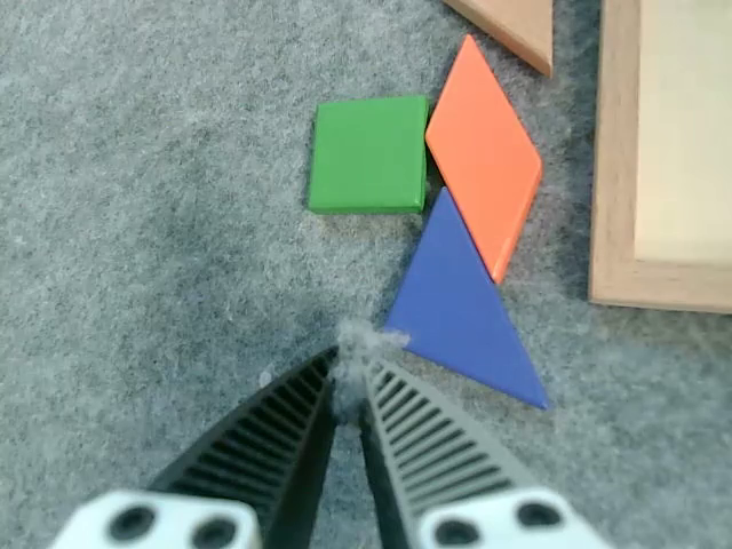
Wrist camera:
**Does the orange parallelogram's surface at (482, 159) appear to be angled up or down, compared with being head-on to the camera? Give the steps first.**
Normal (right, down, forward): (-0.33, -0.20, -0.92)
Result: up

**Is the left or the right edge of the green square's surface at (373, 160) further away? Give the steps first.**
Normal (right, down, forward): (-0.34, -0.19, -0.92)
Result: left

